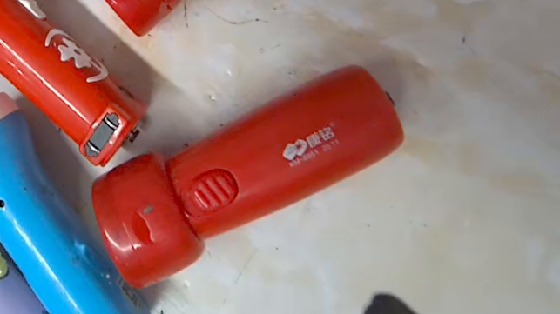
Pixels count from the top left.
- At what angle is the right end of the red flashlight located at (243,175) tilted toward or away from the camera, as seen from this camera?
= Away from the camera by 1°.
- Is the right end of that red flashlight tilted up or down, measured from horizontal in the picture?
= Up.
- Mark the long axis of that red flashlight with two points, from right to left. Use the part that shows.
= (392,104) and (104,241)
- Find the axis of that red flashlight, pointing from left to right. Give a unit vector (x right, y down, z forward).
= [0.90, -0.44, 0.08]
